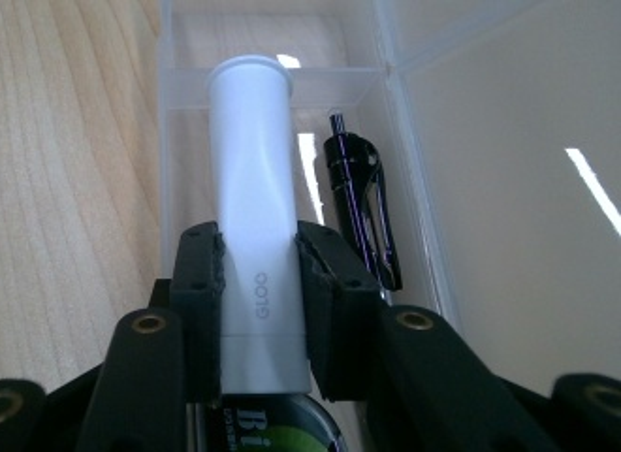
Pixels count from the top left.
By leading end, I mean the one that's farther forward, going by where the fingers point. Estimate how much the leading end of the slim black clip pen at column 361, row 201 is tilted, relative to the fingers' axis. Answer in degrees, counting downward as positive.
-56
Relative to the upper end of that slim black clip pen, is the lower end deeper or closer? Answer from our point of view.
Closer
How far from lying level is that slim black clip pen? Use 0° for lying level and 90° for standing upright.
1°
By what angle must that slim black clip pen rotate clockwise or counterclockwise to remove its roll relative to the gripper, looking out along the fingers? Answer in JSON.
{"turn": "CW", "degrees": 12}
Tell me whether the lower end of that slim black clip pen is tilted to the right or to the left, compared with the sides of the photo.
Right
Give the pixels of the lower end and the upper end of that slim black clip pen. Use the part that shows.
column 386, row 291 and column 336, row 113
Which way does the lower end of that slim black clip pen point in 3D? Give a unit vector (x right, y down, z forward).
x=0.22, y=0.95, z=-0.23
